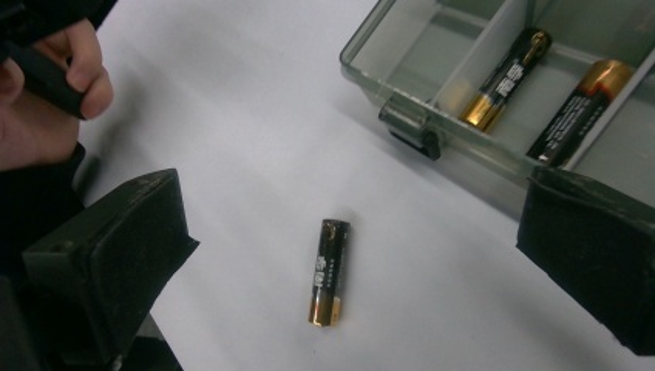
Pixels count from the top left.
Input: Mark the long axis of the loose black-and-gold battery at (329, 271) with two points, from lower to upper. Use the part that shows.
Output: (323, 326) and (335, 219)
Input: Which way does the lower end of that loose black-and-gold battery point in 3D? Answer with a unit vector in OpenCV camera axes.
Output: x=-0.11, y=0.98, z=-0.16
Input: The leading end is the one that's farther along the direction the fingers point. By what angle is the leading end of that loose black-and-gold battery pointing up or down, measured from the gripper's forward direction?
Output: 63° up.
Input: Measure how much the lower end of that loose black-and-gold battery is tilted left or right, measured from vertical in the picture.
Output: 6° left.
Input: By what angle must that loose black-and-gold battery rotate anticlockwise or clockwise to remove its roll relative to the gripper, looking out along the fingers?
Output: Turn it 7° anticlockwise.
